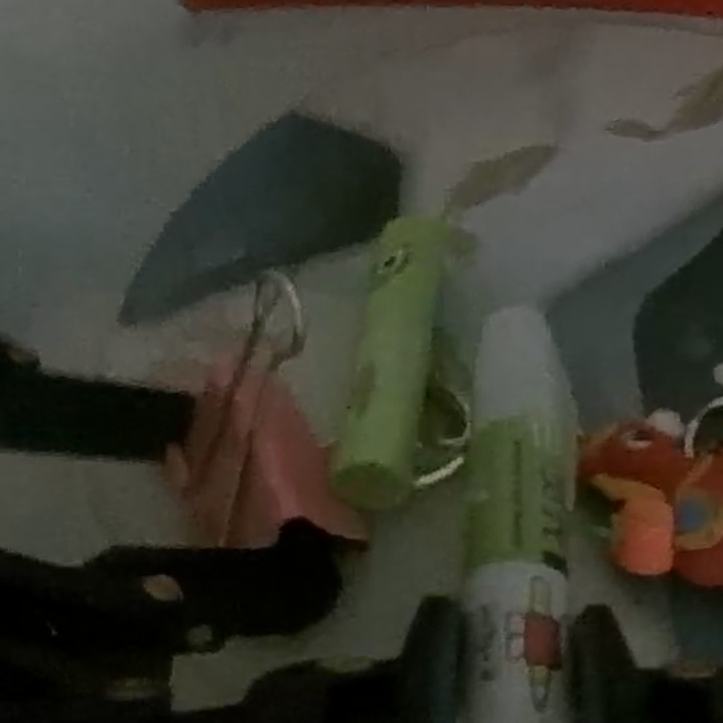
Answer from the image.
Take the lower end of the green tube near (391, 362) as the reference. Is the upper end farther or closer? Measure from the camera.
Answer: farther
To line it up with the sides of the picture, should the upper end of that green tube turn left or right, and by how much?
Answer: turn it left by 9 degrees
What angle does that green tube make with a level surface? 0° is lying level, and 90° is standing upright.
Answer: 8 degrees
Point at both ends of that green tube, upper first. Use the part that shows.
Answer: (414, 213) and (370, 511)
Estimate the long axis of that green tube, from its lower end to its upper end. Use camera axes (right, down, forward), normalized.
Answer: [0.13, -0.71, 0.70]
